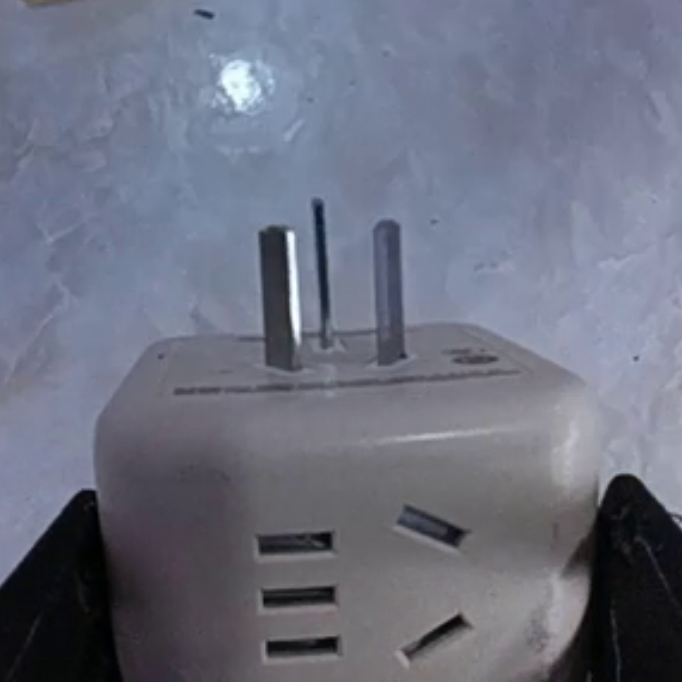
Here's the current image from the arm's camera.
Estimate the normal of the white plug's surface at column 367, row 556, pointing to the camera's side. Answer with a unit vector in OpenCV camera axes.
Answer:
x=0.10, y=0.16, z=-0.98
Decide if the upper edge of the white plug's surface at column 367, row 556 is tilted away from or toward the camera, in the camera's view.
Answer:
toward
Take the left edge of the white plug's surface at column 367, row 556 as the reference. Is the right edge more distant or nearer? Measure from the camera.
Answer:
more distant
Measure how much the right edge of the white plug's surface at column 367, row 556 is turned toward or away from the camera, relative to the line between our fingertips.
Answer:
away by 6 deg
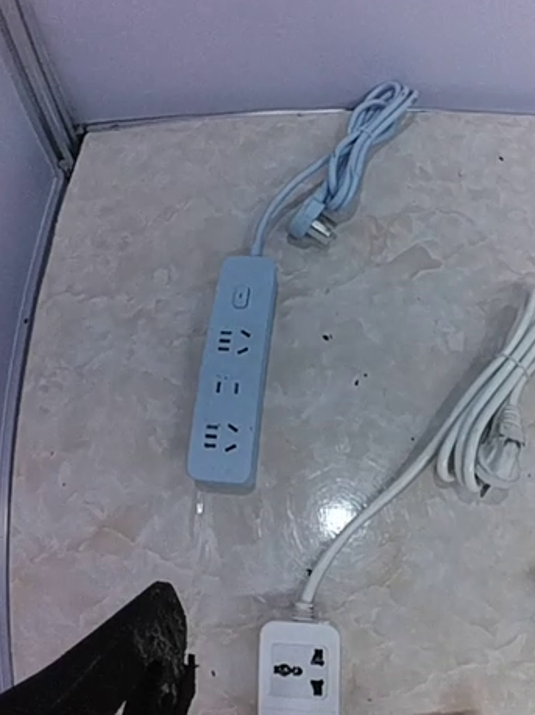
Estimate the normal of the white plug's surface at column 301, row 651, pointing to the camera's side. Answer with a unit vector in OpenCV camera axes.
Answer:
x=-0.12, y=-0.40, z=-0.91
